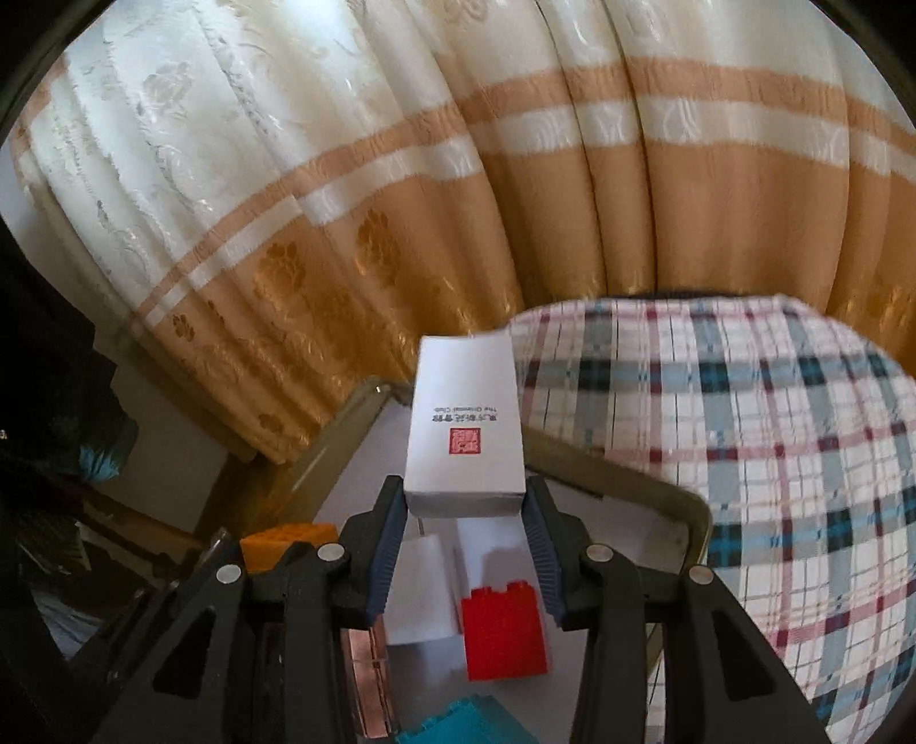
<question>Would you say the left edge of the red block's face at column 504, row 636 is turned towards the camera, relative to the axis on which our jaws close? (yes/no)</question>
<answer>No.</answer>
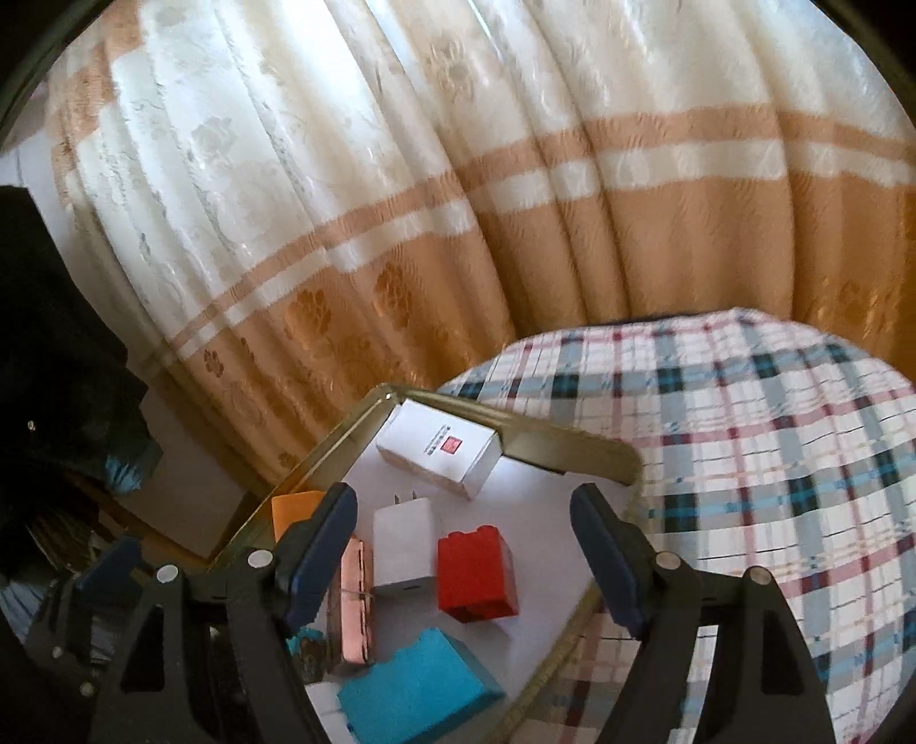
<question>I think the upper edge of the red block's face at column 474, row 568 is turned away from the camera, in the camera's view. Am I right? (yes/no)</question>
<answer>Yes.</answer>
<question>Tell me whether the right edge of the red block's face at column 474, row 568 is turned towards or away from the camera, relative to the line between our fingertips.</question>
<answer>Towards.</answer>
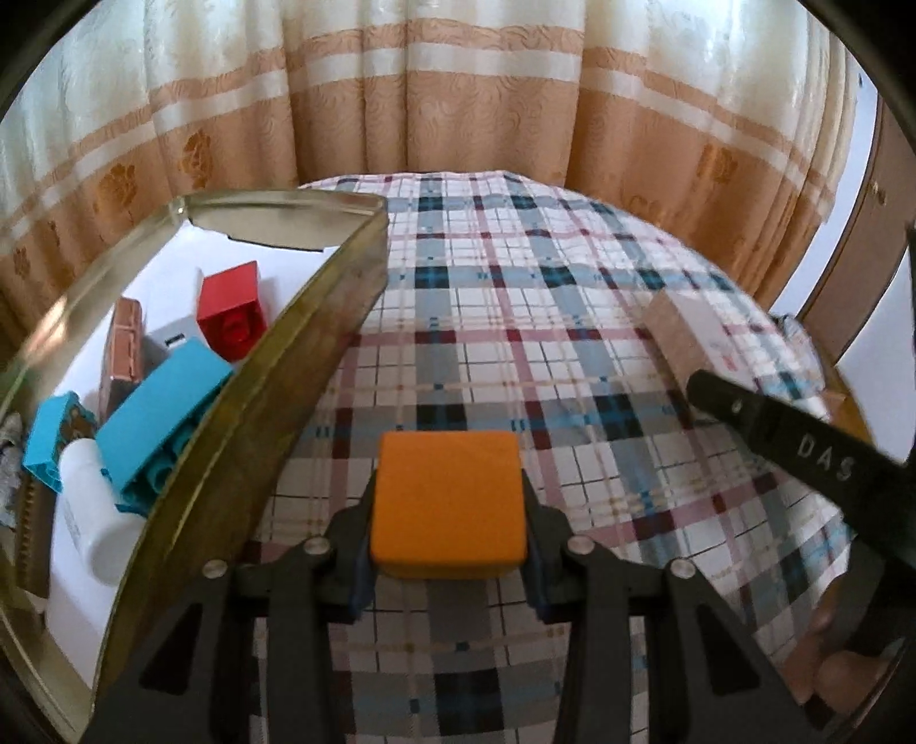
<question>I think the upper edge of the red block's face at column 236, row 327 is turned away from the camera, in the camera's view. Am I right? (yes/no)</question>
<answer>No.</answer>
